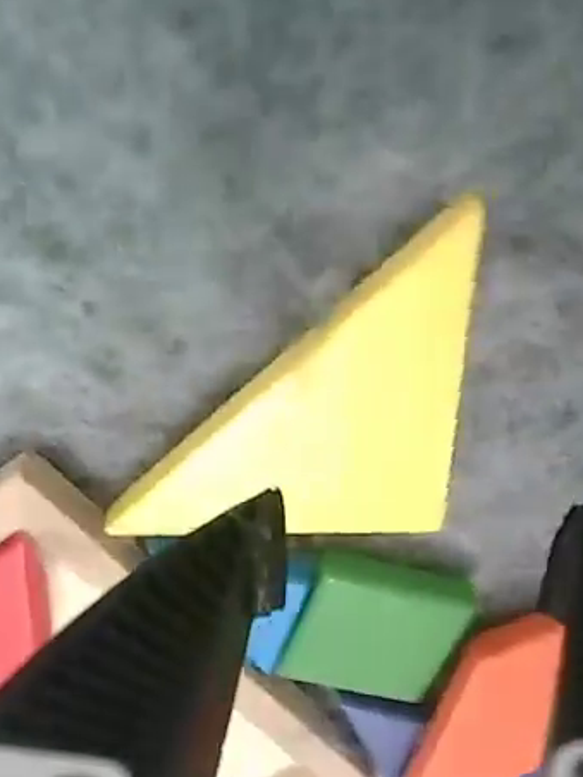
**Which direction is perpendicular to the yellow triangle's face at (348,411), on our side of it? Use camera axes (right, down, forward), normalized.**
(-0.03, 0.53, -0.85)

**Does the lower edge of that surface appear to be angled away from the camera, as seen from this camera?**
Yes.

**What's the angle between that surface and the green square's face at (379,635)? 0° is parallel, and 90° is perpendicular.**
2°.

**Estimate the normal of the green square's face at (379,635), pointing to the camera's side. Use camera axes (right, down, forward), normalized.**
(-0.01, 0.55, -0.83)

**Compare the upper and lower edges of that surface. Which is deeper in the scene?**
The lower edge.

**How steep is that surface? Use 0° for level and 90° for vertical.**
3°.

